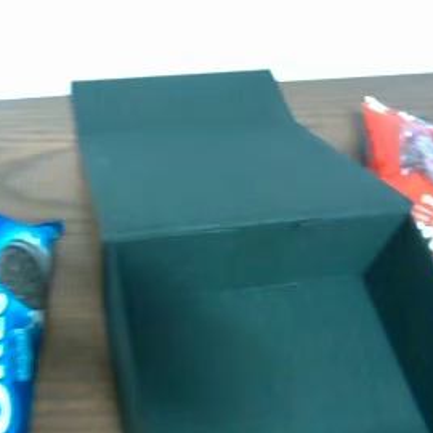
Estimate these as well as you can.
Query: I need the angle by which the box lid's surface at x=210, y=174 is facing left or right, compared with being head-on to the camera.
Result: 6° right
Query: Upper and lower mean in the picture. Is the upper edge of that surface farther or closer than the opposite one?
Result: farther
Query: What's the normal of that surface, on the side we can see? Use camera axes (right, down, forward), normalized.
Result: [0.05, -0.90, -0.43]
